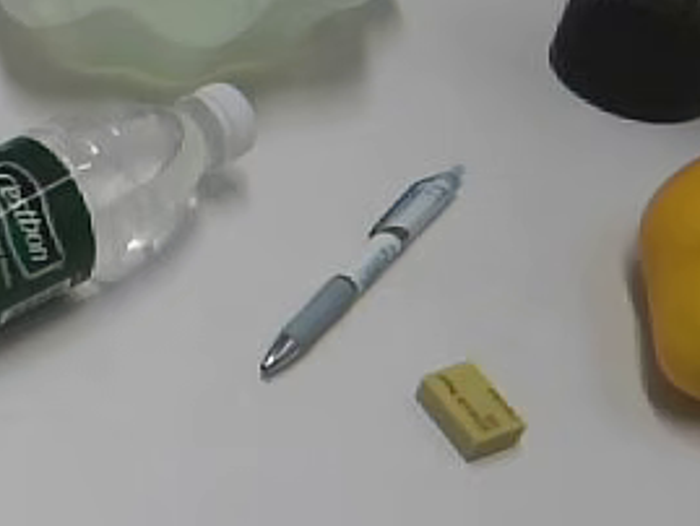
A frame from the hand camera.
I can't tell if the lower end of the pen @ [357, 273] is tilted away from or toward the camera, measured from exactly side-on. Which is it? toward
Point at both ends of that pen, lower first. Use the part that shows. [262, 376] and [458, 165]
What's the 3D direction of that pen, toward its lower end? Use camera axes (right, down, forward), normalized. x=-0.48, y=0.53, z=-0.70
